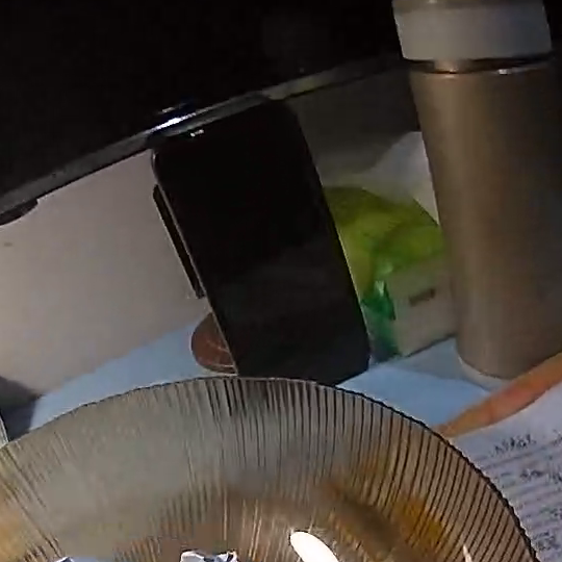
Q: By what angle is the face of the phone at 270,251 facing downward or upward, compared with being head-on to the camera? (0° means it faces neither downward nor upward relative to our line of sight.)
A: downward by 11 deg
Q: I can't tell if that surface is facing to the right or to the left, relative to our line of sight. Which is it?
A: to the right
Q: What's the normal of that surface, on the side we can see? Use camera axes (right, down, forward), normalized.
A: x=0.32, y=0.22, z=-0.92
